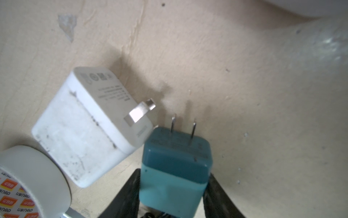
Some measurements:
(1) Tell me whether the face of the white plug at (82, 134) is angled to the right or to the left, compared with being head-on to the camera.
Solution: Left.
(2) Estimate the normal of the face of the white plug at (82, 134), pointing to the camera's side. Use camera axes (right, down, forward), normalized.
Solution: (-0.18, 0.27, -0.95)
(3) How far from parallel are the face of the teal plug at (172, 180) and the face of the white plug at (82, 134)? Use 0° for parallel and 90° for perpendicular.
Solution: 4°.
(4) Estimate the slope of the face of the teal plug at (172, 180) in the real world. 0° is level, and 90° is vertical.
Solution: 4°.
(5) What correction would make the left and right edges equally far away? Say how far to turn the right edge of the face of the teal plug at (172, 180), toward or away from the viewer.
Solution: Turn it 10° away from the viewer.
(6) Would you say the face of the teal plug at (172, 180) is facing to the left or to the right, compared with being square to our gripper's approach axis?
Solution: Left.
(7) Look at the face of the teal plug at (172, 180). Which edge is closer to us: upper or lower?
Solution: Upper.
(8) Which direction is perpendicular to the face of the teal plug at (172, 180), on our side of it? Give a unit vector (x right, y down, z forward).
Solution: (-0.12, 0.25, -0.96)
